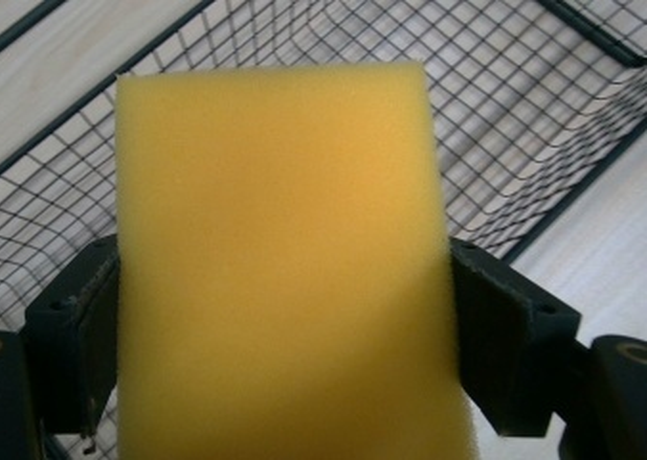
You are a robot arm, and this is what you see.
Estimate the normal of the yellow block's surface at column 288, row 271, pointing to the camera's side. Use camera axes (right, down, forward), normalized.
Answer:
x=0.19, y=-0.12, z=-0.97
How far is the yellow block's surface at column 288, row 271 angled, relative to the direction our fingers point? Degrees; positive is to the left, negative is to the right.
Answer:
0
